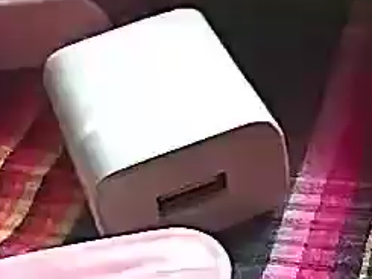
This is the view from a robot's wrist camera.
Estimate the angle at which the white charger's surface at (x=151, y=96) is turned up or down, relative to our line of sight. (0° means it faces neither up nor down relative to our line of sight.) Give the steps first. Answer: Normal (right, down, forward): x=-0.16, y=-0.76, z=-0.63
Result: 53 deg up
